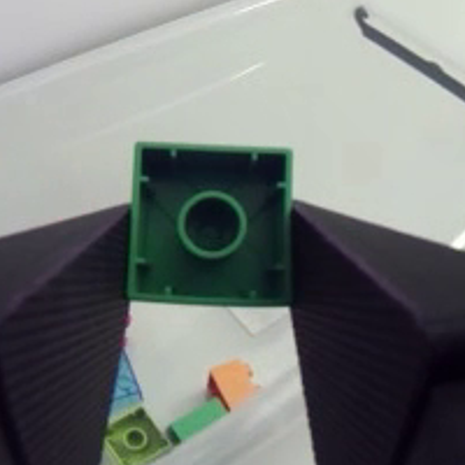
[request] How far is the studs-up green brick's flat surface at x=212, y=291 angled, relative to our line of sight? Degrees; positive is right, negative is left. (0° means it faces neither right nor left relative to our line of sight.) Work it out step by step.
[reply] Normal (right, down, forward): (0.03, -0.17, -0.98)
Result: 0
